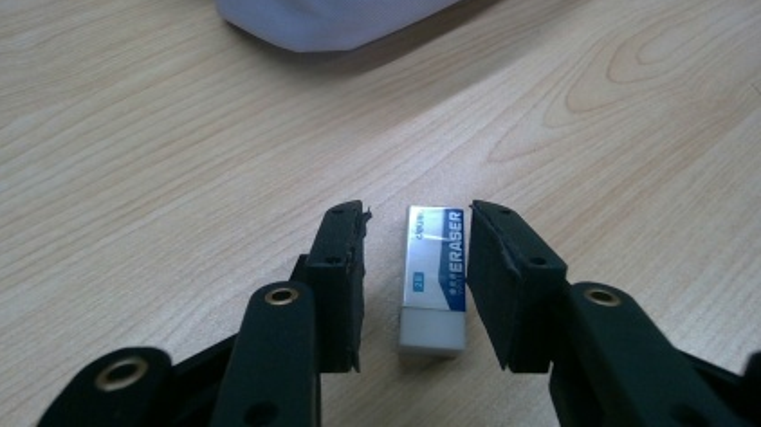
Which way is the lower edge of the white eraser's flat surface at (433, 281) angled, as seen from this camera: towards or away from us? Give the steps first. Normal (right, down, forward): x=-0.02, y=-0.56, z=-0.83
Result: Towards us
